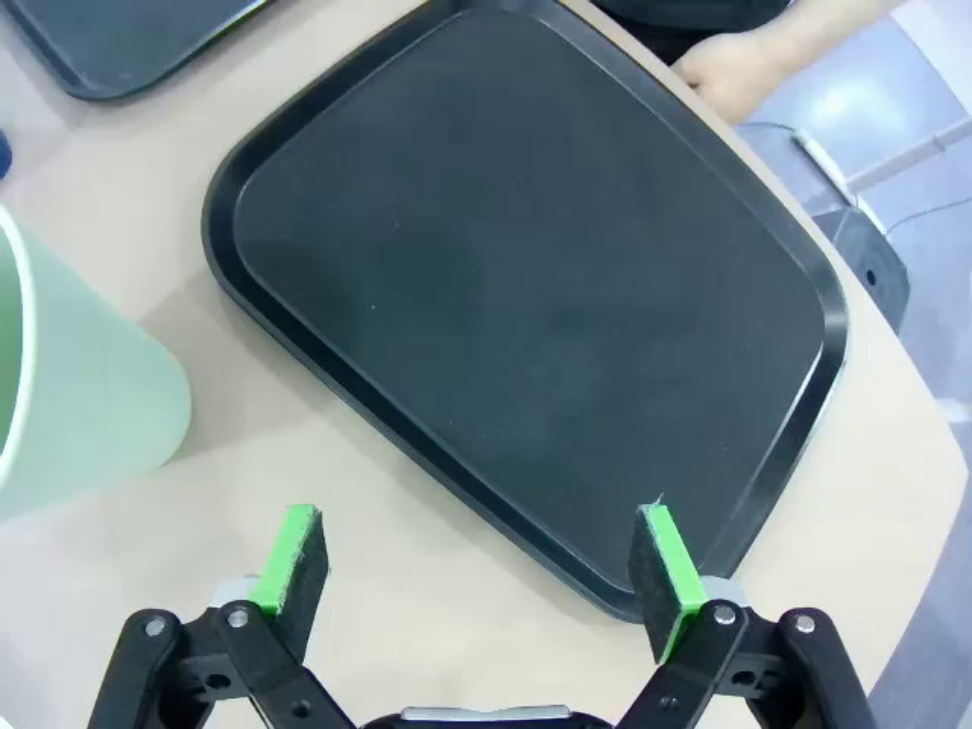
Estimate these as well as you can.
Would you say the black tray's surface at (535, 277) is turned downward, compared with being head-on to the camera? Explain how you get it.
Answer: Normal (right, down, forward): [0.21, -0.12, -0.97]
Result: no
